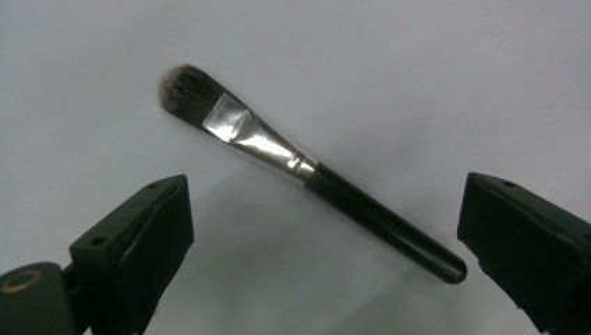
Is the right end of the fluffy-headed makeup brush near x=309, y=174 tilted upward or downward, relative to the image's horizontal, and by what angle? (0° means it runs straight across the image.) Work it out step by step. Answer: Ends: right x=464, y=277; left x=163, y=76
Result: Downward by 34 deg
